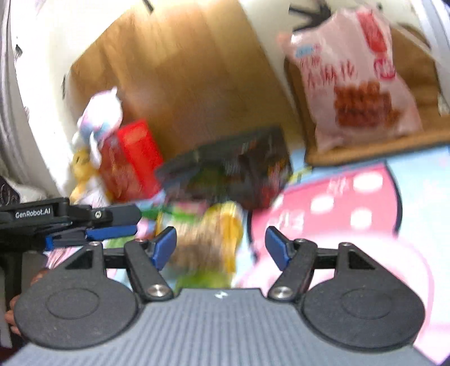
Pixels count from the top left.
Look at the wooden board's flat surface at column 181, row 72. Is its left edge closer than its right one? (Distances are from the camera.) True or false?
False

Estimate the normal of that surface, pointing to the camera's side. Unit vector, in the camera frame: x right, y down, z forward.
x=-0.38, y=0.48, z=-0.79

